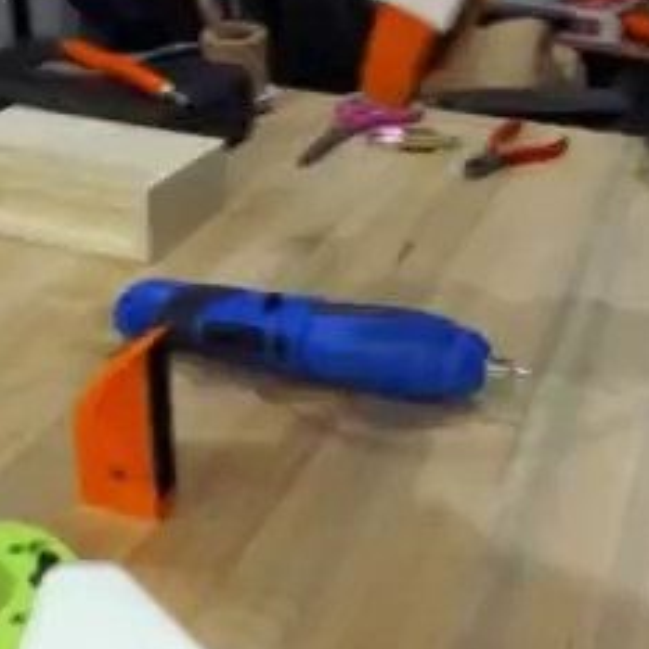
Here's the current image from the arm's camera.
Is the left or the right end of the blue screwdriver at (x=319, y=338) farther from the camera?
Left.
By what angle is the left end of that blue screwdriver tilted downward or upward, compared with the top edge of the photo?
10° up.
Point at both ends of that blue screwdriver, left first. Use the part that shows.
(x=116, y=301) and (x=521, y=376)
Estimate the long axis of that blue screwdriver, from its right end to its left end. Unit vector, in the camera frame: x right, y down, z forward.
x=-0.94, y=-0.17, z=0.30
